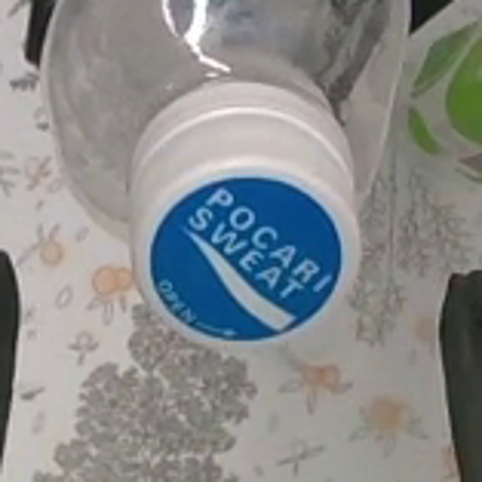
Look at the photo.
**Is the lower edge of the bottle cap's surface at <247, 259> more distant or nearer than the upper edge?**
more distant

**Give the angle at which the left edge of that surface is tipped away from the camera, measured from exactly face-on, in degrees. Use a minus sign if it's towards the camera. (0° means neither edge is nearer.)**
-8

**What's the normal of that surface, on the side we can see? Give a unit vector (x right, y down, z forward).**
[0.12, 0.50, -0.86]

